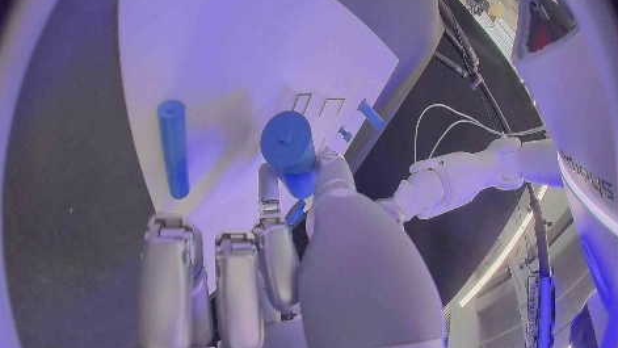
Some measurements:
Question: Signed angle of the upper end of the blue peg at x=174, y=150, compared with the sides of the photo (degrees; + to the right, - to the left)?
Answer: -6

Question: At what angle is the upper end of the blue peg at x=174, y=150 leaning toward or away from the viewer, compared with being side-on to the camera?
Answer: Toward by 40 degrees.

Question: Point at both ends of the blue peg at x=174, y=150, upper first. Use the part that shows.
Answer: x=171, y=100 and x=181, y=199

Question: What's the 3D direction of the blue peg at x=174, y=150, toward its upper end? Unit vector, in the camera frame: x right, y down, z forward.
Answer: [0.40, -0.70, -0.59]

